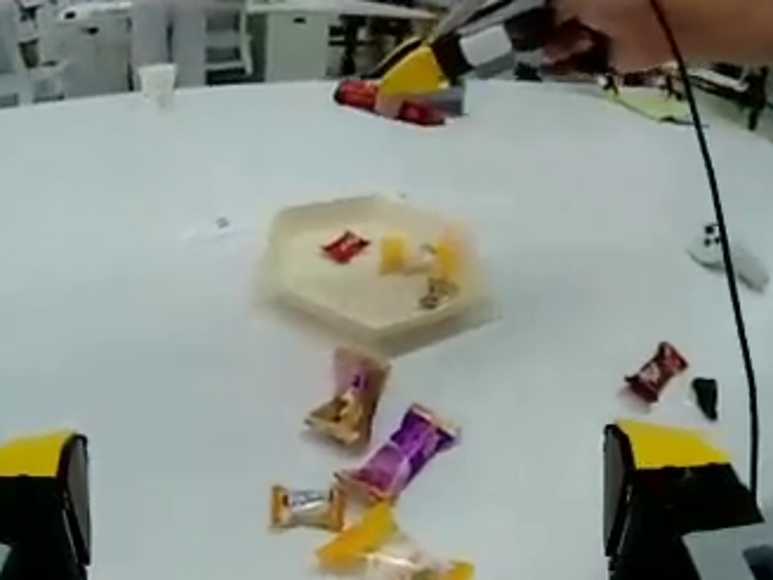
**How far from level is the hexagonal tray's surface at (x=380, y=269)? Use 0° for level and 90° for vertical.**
1°

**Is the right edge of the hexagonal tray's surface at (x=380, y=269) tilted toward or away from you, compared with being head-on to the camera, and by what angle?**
11° away

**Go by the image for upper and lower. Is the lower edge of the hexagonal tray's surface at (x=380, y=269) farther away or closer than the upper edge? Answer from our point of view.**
closer

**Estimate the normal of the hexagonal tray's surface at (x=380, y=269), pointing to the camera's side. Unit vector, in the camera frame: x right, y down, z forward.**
(0.15, -0.68, -0.72)

